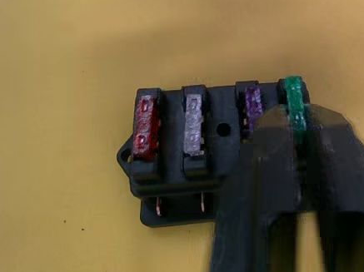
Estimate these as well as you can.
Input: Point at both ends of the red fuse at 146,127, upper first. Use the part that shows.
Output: 145,95 and 146,161
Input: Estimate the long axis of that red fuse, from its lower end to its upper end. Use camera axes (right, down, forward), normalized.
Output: [-0.08, -0.91, 0.41]
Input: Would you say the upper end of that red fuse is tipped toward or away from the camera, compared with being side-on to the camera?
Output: Away from the camera.
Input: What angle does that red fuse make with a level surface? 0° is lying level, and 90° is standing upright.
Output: 3°.
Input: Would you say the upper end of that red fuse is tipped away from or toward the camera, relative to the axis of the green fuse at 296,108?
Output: Toward the camera.
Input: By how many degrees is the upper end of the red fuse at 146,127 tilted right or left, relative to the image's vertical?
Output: 1° left.
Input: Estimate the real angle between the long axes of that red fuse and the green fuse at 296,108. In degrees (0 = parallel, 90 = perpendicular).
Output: 19°.
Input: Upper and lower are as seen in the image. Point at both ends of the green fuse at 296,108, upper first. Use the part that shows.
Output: 291,76 and 301,141
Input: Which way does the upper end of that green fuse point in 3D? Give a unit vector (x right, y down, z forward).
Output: [0.13, -0.78, 0.61]
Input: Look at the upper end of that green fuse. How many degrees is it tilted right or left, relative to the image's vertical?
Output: 8° left.
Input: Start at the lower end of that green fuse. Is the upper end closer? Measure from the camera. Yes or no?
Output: No.
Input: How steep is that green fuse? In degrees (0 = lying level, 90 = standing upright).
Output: 20°.
